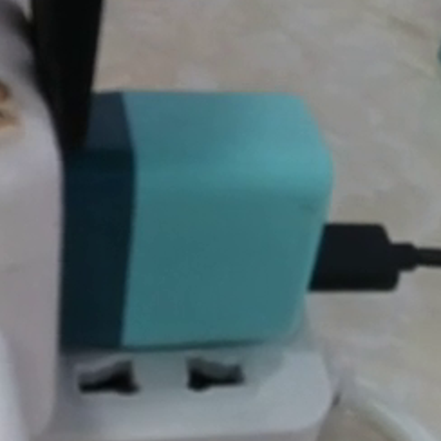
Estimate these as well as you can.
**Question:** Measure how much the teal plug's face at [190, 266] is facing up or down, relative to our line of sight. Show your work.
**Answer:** Normal (right, down, forward): [0.18, 0.59, -0.79]
Result: down by 39°

